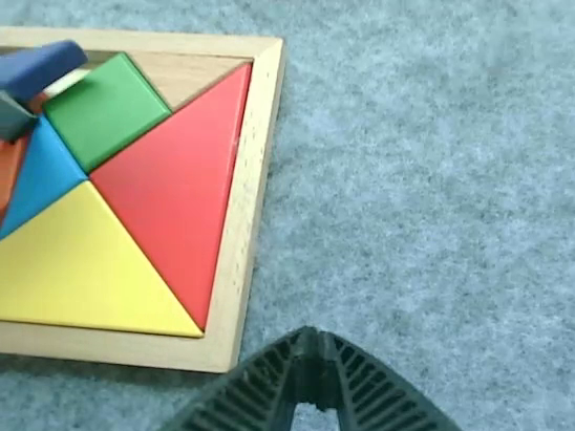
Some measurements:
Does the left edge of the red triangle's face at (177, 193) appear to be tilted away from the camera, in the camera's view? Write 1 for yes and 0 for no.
1

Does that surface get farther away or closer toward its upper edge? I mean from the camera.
Farther away

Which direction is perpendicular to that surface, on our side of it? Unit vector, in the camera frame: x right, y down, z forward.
[-0.13, -0.36, -0.92]

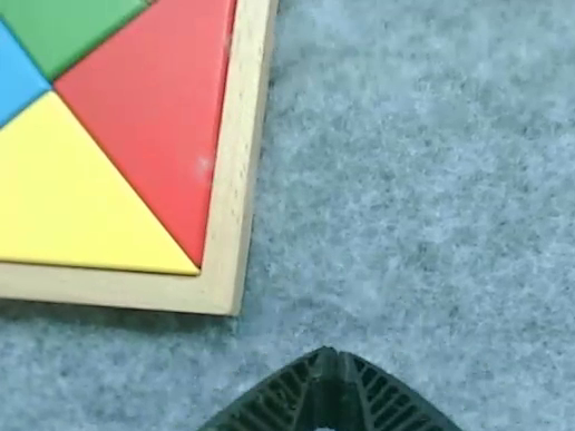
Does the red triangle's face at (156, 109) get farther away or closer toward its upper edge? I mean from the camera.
Farther away

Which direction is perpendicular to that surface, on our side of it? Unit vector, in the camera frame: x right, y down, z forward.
[-0.17, -0.24, -0.96]

